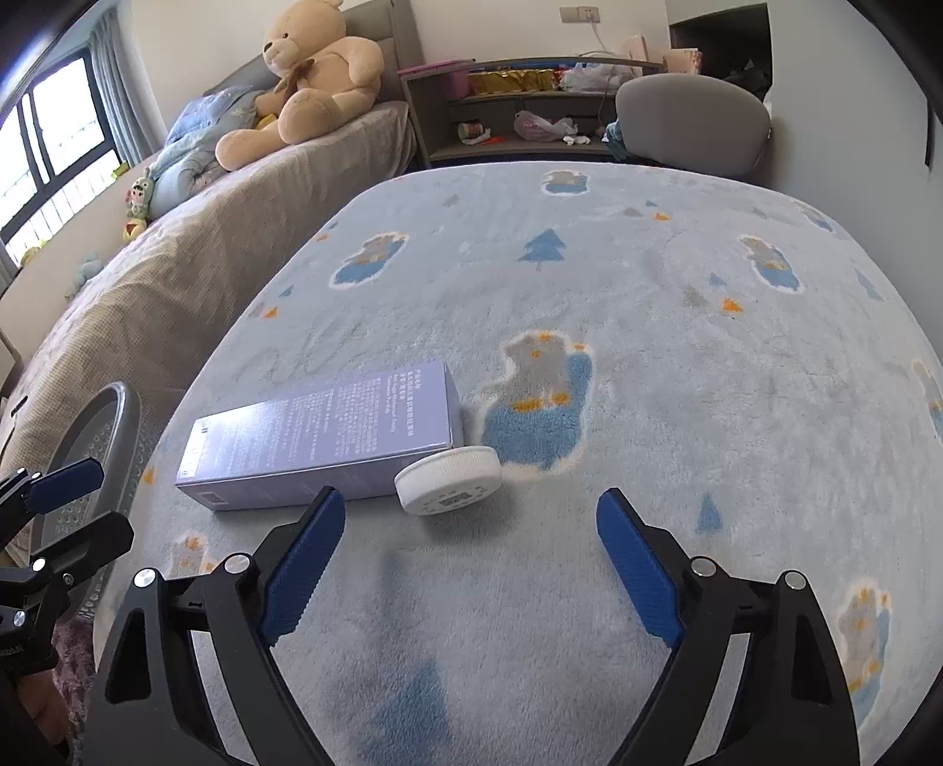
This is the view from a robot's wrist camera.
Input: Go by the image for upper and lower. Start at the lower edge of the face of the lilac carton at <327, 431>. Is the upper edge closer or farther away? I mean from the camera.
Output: farther away
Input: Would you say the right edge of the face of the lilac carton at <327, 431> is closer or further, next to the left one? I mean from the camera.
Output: closer
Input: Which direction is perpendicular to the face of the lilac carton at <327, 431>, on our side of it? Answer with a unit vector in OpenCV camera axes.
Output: [-0.18, -0.64, -0.75]
